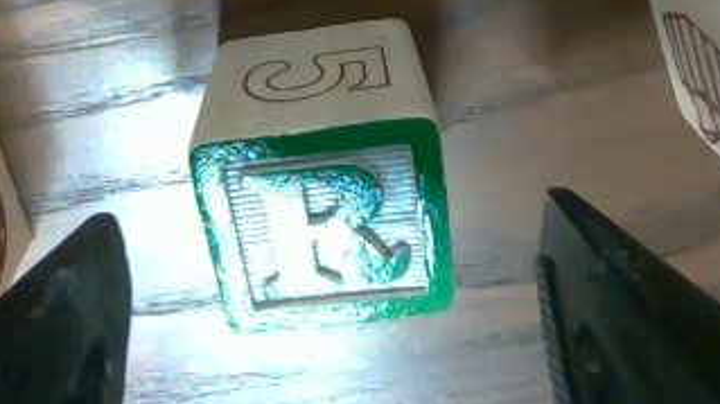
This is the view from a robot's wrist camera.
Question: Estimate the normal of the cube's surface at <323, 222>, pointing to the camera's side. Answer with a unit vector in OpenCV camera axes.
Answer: [0.05, 0.58, -0.81]

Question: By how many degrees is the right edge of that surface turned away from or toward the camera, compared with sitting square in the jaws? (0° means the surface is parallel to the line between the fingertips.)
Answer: 0°

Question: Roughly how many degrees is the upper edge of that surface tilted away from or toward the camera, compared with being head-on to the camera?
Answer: 37° toward the camera

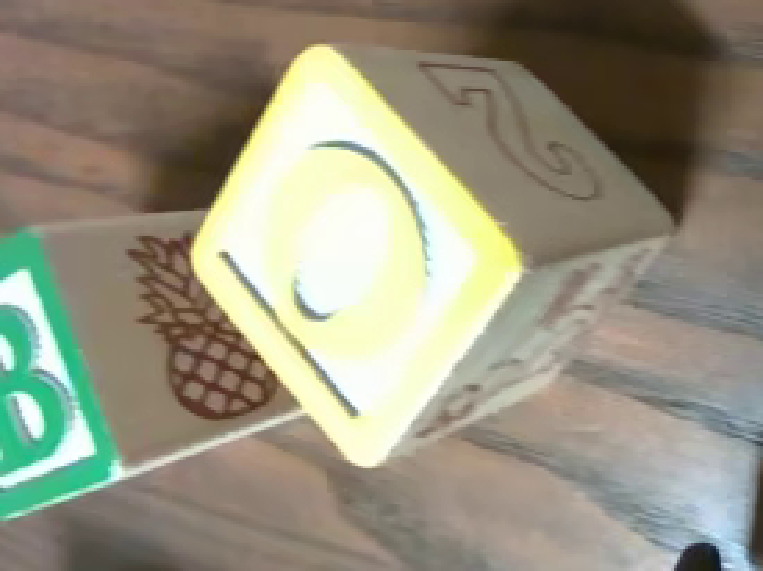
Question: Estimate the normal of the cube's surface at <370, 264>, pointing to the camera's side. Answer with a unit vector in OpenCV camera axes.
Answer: [-0.68, 0.16, -0.72]

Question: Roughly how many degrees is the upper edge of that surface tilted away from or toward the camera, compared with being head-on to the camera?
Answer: 11° toward the camera

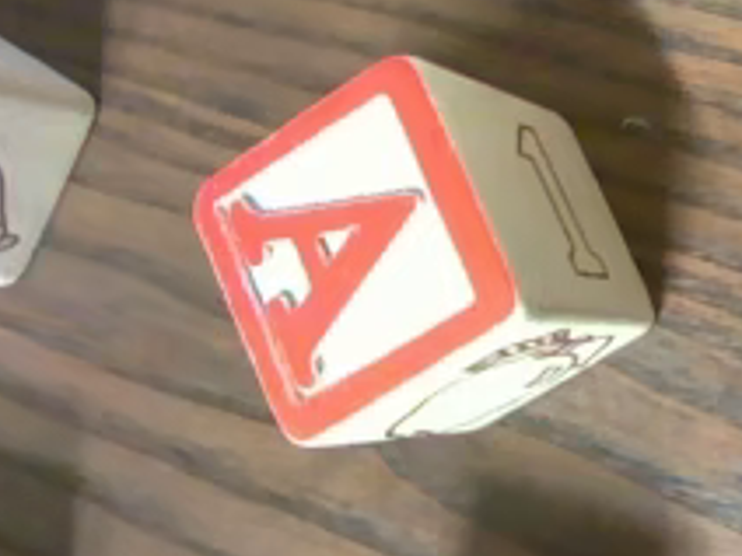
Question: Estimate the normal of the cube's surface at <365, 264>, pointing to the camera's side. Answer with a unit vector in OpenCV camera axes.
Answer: [-0.61, -0.06, -0.79]

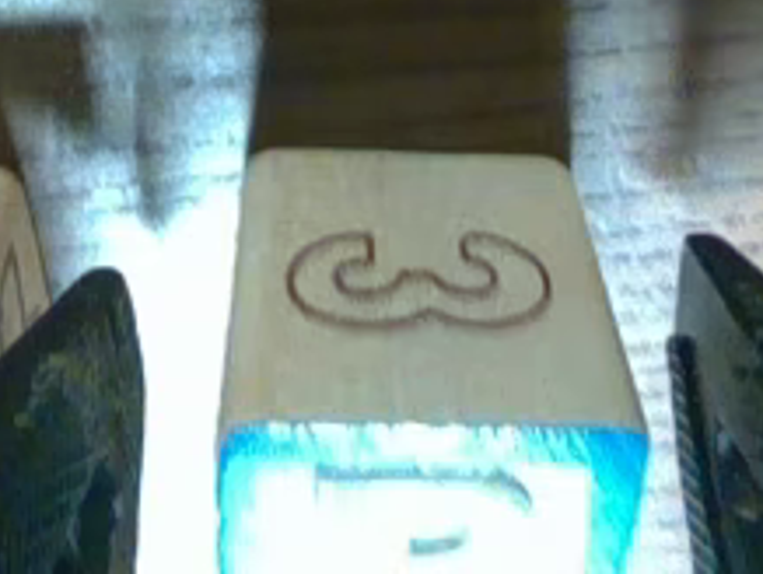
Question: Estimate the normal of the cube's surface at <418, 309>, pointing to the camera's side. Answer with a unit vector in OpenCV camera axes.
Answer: [0.06, -0.70, -0.72]

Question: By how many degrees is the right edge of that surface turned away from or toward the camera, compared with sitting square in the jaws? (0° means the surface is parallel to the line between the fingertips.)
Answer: 3° away from the camera

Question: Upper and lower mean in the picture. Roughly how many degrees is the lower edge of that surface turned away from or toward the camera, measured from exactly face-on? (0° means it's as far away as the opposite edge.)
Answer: 43° toward the camera

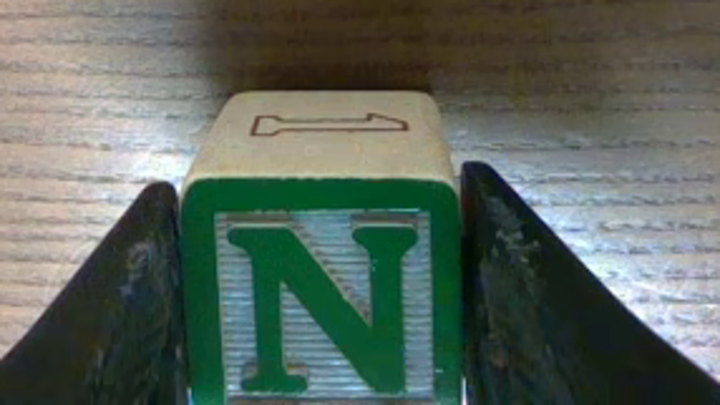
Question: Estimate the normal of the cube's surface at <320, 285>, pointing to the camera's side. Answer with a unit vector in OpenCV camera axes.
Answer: [0.01, 0.30, -0.96]

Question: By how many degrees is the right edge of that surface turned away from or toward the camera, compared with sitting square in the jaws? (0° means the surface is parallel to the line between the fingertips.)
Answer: 3° toward the camera

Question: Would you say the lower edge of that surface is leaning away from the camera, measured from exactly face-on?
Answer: yes

